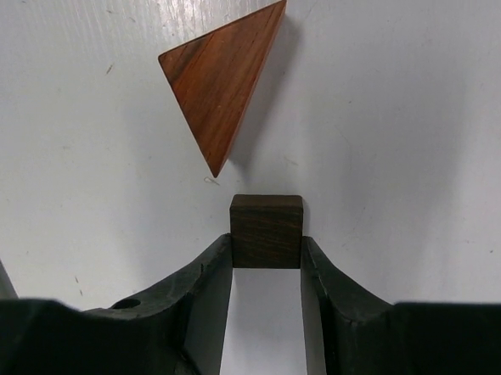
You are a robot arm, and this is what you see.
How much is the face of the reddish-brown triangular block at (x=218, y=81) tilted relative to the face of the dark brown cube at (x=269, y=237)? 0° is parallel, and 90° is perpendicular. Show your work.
Normal (right, down, forward): [-0.04, 0.36, -0.93]
Other normal: [-0.08, 0.31, -0.95]
Result: 3°
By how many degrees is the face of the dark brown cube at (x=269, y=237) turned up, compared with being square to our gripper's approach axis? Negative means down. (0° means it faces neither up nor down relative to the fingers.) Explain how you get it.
Normal (right, down, forward): [-0.08, 0.31, -0.95]
Fingers: [0.06, -0.74, 0.67]
Result: 29
